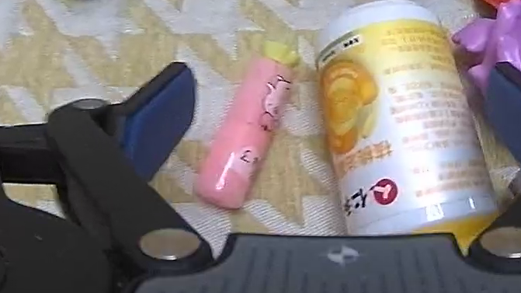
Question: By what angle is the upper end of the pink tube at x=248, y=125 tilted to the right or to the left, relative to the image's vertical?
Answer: 23° right

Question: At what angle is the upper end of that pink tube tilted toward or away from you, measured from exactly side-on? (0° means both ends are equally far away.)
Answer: 19° away

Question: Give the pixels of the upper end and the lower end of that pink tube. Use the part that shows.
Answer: x=282, y=45 and x=214, y=204

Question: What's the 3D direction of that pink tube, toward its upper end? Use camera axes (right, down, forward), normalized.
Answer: (0.37, -0.88, 0.30)

